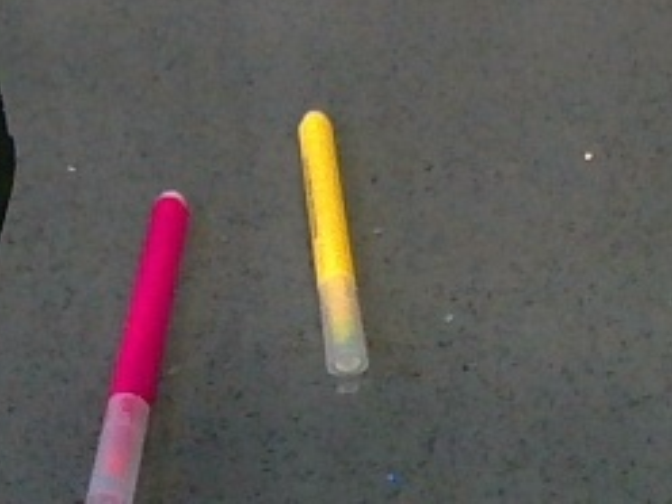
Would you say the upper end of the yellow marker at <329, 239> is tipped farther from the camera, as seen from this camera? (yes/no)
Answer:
yes
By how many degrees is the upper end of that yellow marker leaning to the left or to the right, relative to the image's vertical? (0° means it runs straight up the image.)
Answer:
8 deg left
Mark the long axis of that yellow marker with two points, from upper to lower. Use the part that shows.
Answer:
<311, 112> and <349, 376>
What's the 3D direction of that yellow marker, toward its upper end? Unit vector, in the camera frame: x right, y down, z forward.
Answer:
x=-0.12, y=-0.80, z=0.59
